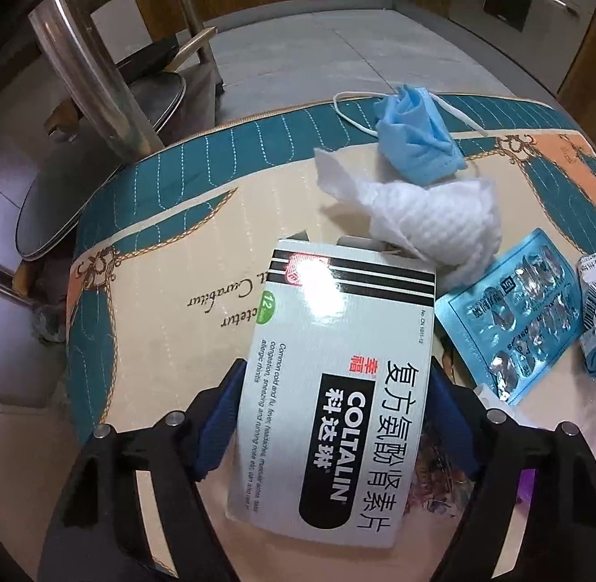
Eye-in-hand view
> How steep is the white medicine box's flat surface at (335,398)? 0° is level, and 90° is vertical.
3 deg
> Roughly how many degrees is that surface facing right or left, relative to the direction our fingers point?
left by 2 deg
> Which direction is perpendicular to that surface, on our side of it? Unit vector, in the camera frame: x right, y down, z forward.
(-0.13, -0.33, -0.93)
